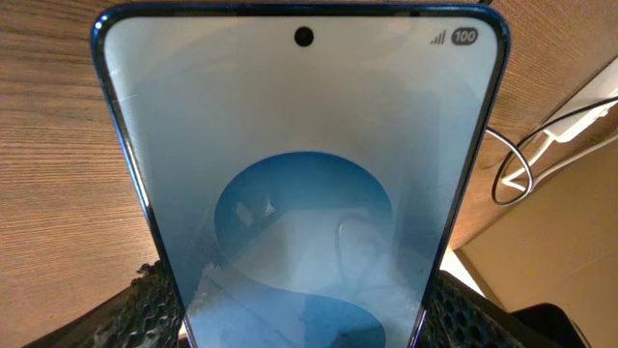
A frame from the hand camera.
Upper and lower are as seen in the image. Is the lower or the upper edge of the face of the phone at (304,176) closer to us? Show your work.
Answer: Normal (right, down, forward): x=0.01, y=0.48, z=-0.88
Result: Upper
